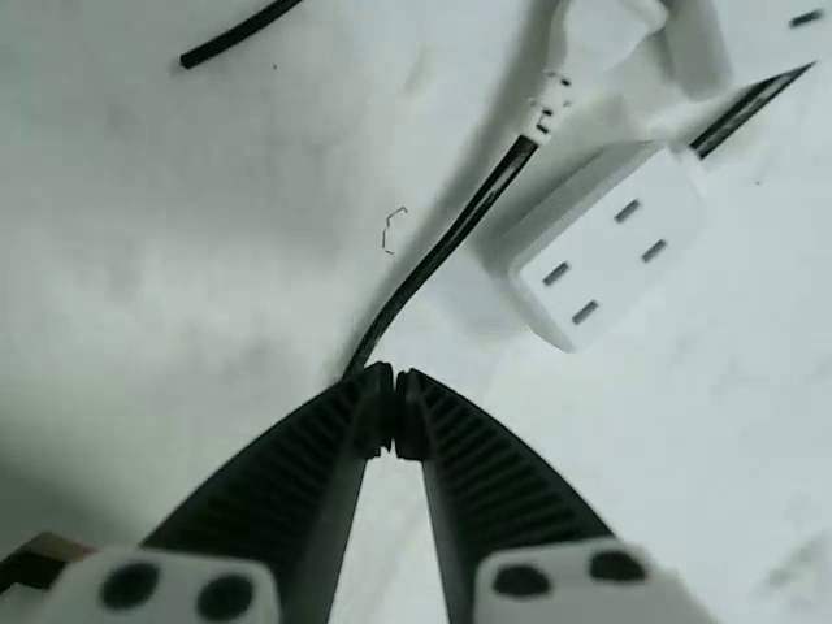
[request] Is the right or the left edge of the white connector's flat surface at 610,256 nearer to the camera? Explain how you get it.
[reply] Normal (right, down, forward): (0.22, 0.19, -0.96)
Result: left
